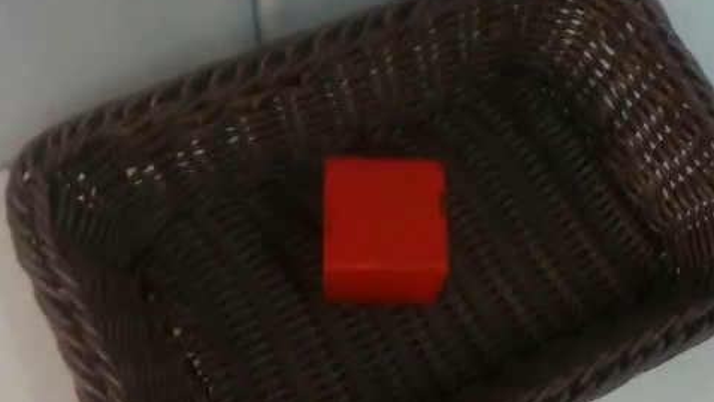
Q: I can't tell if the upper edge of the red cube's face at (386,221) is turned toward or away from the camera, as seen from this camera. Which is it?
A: away
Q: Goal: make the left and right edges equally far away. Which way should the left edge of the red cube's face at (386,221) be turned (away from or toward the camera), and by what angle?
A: turn it away from the camera by 4 degrees
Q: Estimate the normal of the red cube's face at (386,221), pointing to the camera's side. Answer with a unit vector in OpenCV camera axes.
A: (0.04, -0.36, -0.93)
